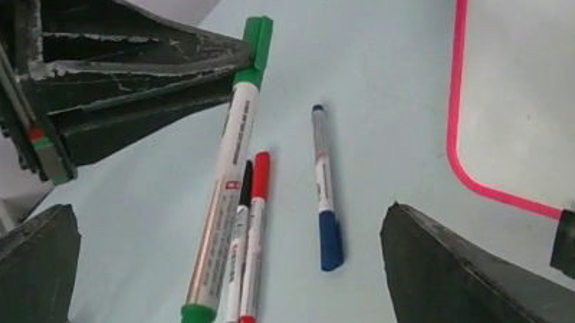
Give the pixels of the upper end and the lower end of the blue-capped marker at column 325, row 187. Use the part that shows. column 316, row 105 and column 333, row 270
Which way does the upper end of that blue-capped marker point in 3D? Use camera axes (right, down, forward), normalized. x=-0.04, y=-0.76, z=0.65
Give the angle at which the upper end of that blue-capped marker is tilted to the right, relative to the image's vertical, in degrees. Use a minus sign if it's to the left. -6
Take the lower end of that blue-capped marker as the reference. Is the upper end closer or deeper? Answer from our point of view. deeper
